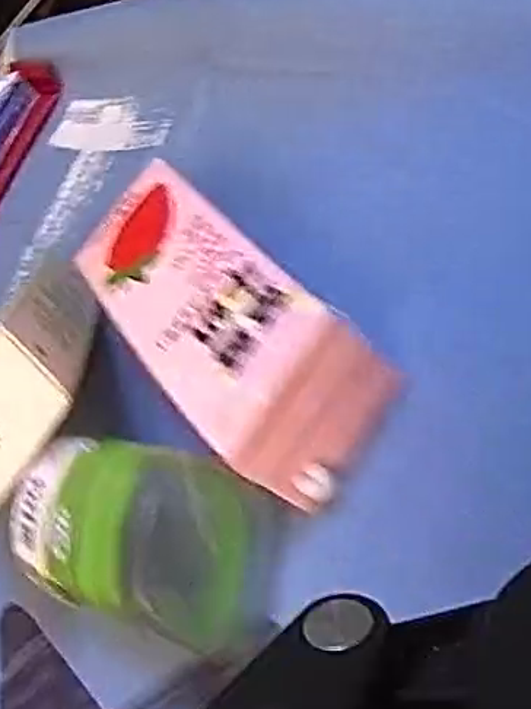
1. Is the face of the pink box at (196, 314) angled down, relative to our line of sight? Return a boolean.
False
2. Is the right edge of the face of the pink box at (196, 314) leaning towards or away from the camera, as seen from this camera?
Towards.
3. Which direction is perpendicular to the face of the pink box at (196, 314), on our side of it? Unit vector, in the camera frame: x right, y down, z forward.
(-0.61, -0.45, -0.66)
